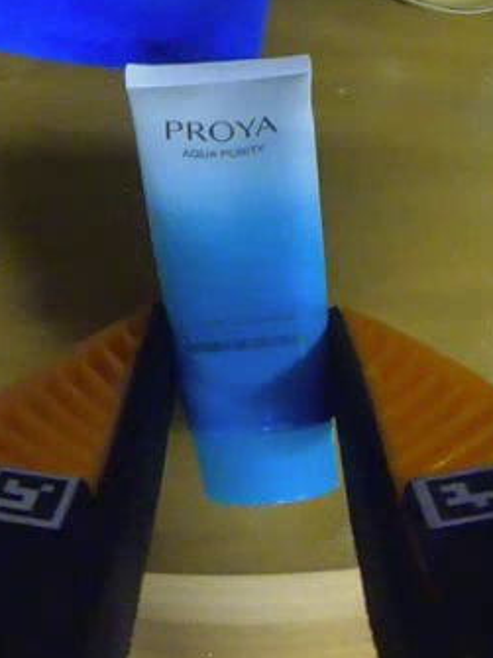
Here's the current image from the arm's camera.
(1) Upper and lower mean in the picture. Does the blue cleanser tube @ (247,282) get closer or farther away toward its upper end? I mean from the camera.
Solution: closer
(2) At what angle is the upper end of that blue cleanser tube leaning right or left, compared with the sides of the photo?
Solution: 7° left
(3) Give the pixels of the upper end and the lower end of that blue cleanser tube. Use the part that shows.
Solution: (221,57) and (276,503)
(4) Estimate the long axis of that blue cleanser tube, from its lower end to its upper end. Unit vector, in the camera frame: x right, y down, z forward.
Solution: x=-0.10, y=-0.91, z=-0.39
